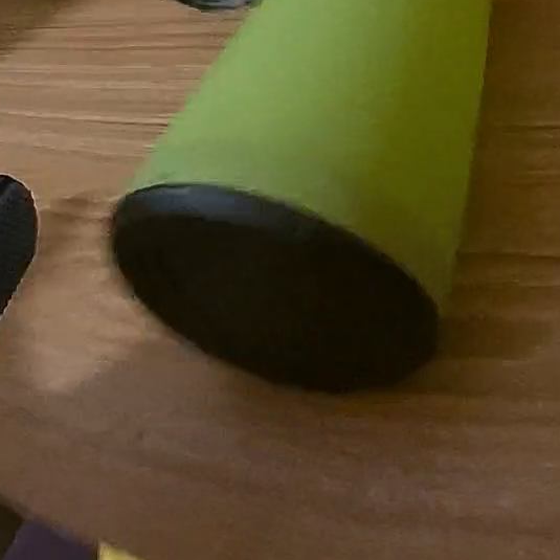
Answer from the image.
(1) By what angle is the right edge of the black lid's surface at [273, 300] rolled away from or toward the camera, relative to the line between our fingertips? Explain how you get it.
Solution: Normal (right, down, forward): [-0.27, 0.79, -0.55]
Line between the fingertips: [1.00, 0.01, -0.03]
Result: 14 degrees toward the camera
